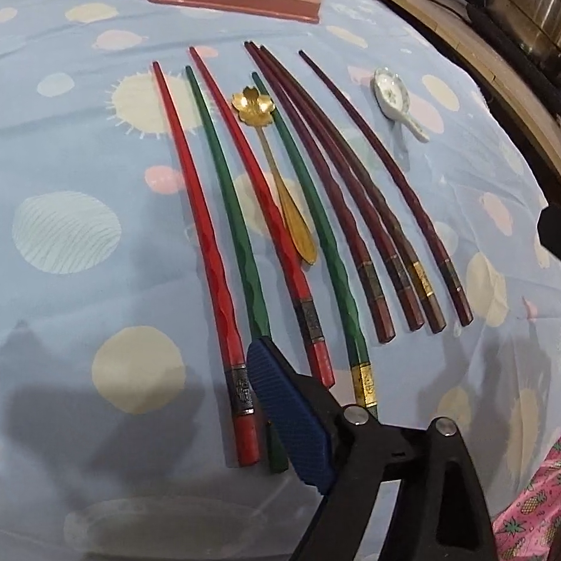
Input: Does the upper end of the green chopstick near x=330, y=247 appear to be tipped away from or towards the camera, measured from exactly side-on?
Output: Away.
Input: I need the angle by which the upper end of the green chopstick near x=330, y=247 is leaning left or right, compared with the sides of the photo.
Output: Left by 18°.
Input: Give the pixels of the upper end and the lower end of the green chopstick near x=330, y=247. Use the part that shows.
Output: x=272, y=108 and x=364, y=394
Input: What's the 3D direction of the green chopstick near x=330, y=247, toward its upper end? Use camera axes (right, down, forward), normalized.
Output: x=-0.23, y=-0.91, z=0.34
